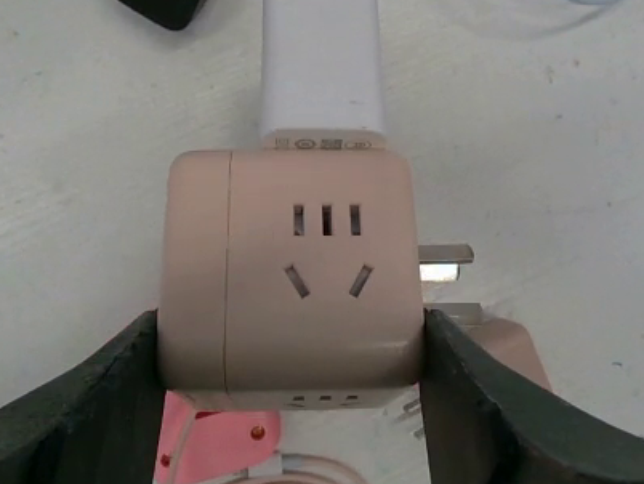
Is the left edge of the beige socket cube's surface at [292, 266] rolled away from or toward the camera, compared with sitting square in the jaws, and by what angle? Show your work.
Normal (right, down, forward): (0.05, -0.30, -0.95)
Line between the fingertips: (1.00, 0.00, 0.00)
Result: toward by 3°
